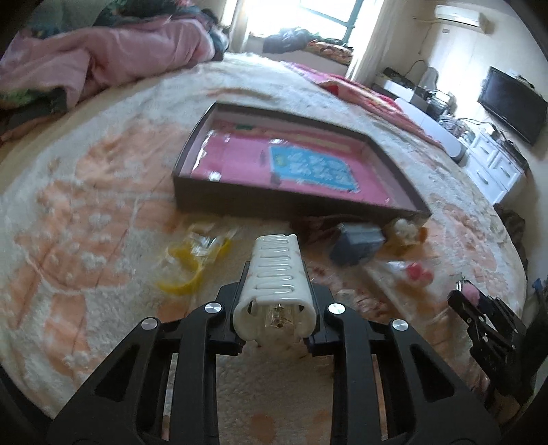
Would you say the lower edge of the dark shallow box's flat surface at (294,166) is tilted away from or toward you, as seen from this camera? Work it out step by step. Normal (right, down, forward): [0.23, -0.65, -0.72]
Result: Toward.
